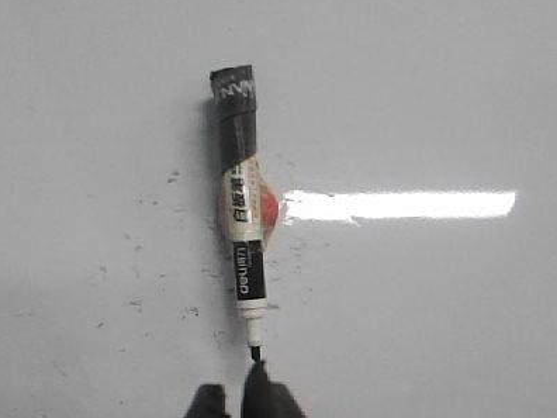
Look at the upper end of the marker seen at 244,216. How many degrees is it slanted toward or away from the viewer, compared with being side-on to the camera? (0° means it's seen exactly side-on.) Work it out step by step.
Ends: upper 233,66; lower 255,361
Axis, lower to upper (right, down, forward): [-0.08, -1.00, 0.03]
Result: away by 1 degree
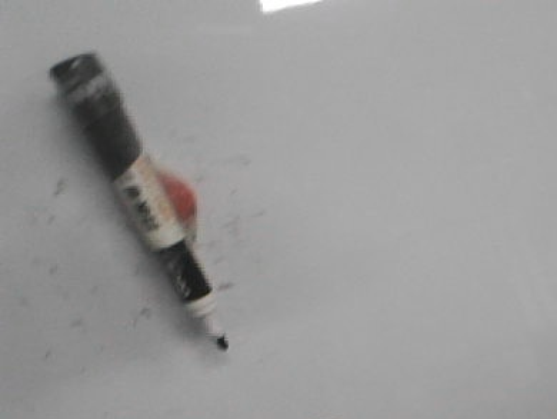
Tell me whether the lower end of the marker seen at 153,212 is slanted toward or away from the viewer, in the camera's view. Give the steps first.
Ends: lower 225,349; upper 70,57
Axis, upper to lower (right, down, forward): [0.37, 0.89, 0.26]
Result: away
